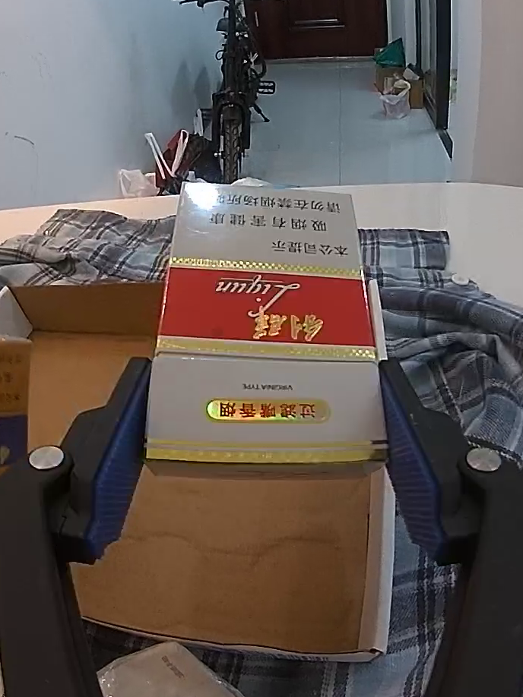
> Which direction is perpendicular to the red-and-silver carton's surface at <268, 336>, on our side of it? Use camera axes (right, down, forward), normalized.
[0.10, -0.45, -0.89]
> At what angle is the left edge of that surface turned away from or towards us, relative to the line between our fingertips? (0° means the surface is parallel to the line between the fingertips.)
Towards by 5°.
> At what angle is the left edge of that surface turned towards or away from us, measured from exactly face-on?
Towards by 7°.
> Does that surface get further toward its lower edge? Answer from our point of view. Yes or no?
No.
